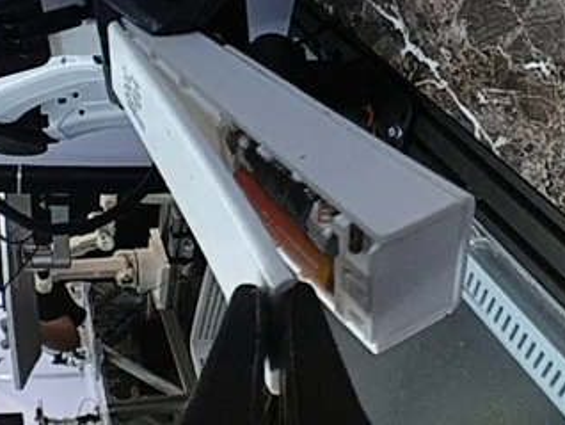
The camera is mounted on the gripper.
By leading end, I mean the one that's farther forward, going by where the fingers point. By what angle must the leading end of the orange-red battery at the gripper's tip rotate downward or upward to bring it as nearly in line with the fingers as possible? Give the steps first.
Ends: upper (237, 171); lower (334, 288)
Axis, lower to upper (right, down, forward): (-0.45, -0.54, 0.71)
Fingers: (-0.01, -0.71, 0.70)
Result: turn it 8° upward
